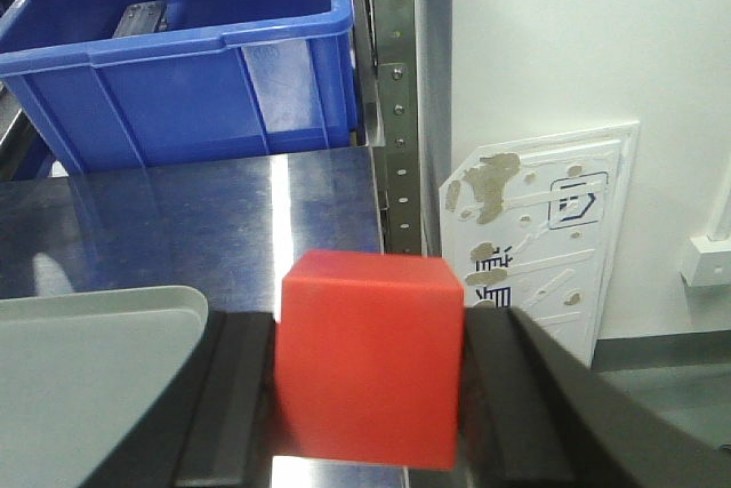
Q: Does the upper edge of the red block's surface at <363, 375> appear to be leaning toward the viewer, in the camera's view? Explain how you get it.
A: Normal (right, down, forward): [-0.02, 0.30, -0.95]
Result: yep
